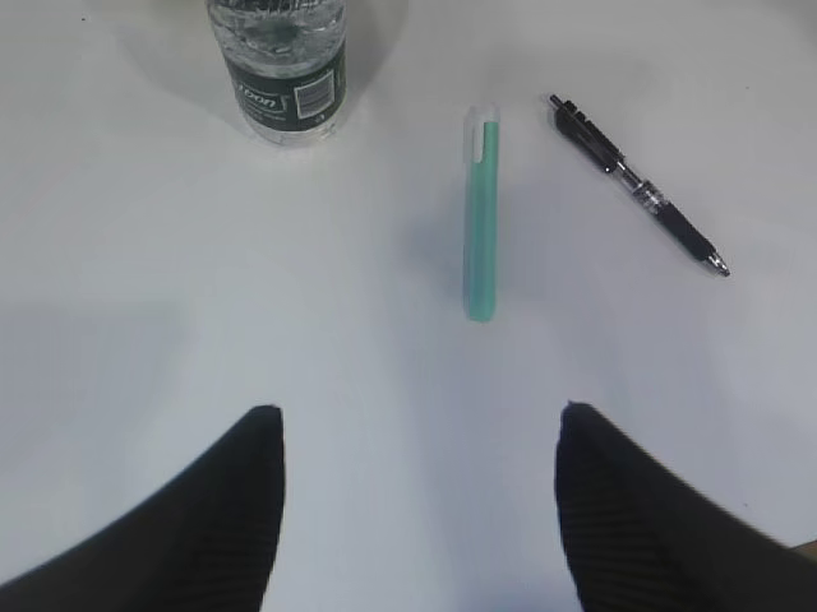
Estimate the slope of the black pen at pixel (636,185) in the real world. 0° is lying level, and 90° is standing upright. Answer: 0°
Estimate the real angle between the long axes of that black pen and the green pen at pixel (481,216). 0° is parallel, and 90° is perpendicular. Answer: 46°
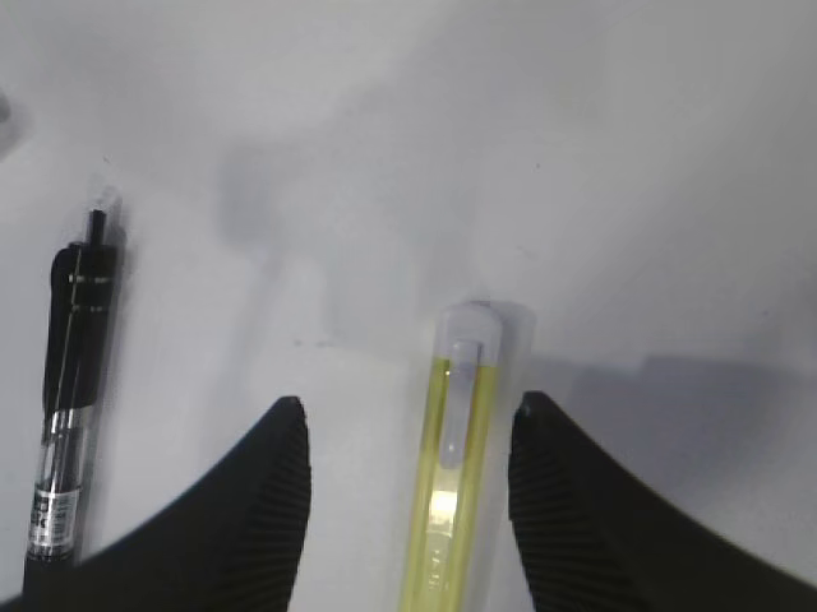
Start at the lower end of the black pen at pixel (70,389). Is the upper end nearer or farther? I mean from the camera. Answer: Nearer
